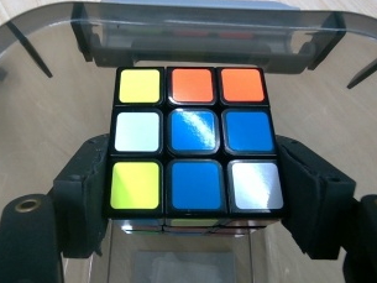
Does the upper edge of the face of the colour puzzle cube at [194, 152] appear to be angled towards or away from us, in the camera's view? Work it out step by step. Normal (right, down, forward): (0.08, -0.34, -0.94)
Result: Away
